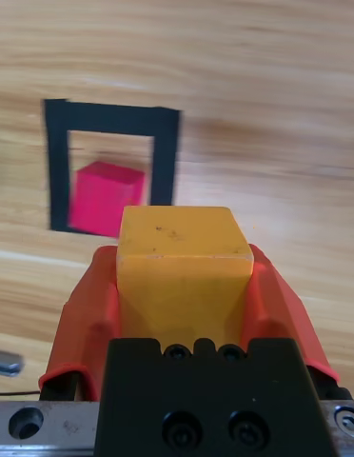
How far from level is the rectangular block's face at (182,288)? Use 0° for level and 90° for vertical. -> 13 degrees
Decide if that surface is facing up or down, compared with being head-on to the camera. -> down
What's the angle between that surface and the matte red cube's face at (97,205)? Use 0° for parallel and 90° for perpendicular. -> 17 degrees
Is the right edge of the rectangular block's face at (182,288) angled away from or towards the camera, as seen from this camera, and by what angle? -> 6 degrees away
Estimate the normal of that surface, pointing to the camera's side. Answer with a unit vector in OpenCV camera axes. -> [0.07, 0.43, -0.90]
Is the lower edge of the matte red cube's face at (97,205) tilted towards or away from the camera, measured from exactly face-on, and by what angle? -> 20 degrees away
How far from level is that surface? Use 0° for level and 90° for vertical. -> 5 degrees
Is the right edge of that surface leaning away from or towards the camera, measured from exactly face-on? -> towards
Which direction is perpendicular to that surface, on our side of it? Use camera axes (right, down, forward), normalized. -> [-0.22, 0.37, -0.91]
